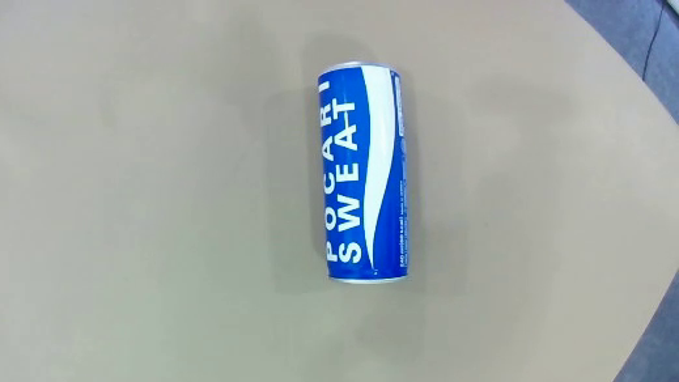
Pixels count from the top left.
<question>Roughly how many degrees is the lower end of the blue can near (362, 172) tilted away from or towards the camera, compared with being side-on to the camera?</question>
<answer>Towards by 6°</answer>
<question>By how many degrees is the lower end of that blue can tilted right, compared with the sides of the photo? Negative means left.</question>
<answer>4</answer>
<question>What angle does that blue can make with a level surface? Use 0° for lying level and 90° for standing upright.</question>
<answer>1°</answer>
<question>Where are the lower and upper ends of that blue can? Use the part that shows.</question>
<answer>(367, 283) and (353, 62)</answer>
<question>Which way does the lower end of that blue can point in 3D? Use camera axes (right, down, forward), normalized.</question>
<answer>[0.05, 1.00, -0.07]</answer>
